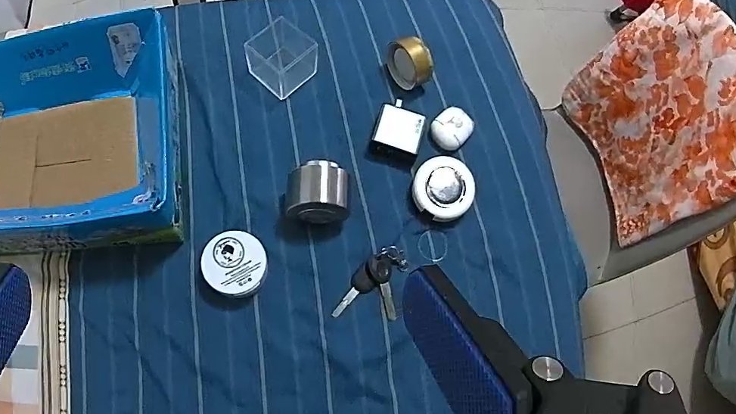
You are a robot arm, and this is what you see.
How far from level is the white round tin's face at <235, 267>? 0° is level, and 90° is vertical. 1 degree.
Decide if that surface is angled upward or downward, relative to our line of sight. Up.
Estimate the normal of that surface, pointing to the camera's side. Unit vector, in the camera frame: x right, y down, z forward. [0.13, -0.33, -0.94]
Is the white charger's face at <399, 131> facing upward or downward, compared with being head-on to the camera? Up.
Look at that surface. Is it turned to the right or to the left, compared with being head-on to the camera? Right.
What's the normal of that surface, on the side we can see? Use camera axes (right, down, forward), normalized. [0.14, -0.30, -0.94]
